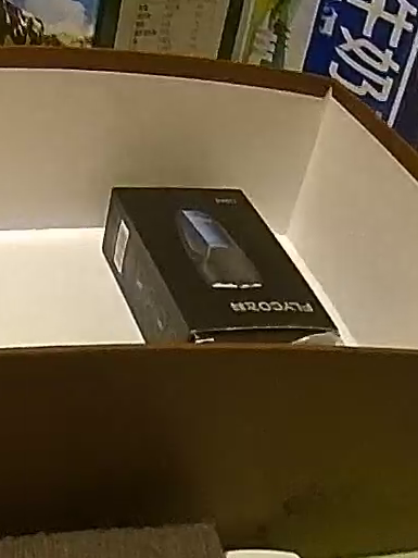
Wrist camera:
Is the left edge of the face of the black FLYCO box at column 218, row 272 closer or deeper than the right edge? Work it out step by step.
Normal (right, down, forward): x=0.22, y=-0.80, z=-0.56
Result: Closer
